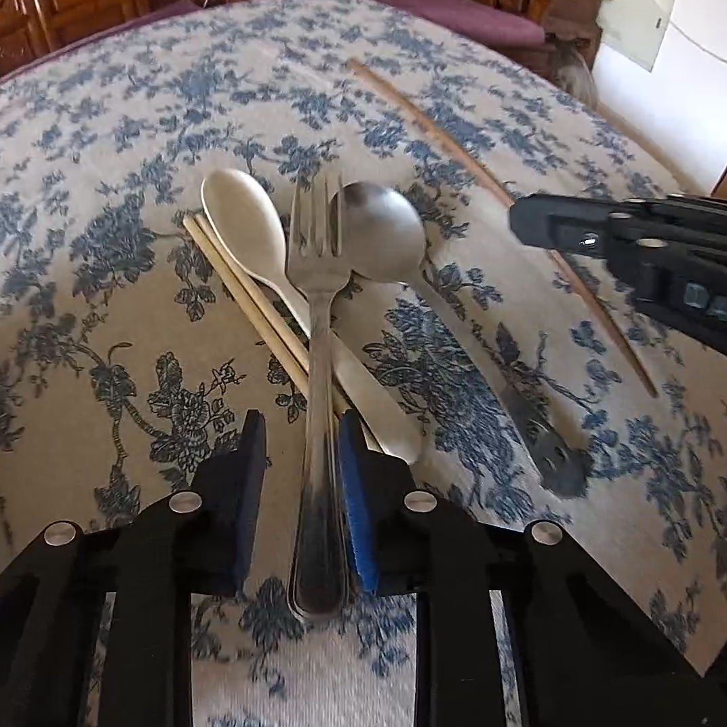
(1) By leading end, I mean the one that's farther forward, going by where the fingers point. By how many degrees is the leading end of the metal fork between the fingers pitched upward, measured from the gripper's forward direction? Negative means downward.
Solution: 40
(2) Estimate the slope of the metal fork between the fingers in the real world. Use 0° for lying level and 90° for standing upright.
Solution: 1°
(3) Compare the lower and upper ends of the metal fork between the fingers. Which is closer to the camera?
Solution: The lower end
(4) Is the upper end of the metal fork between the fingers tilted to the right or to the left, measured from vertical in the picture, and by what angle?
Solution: 0°
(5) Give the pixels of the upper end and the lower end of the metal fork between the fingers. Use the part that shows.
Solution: (317, 176) and (320, 621)
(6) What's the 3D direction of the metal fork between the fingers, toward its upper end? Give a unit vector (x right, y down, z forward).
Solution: [-0.06, -0.88, 0.48]
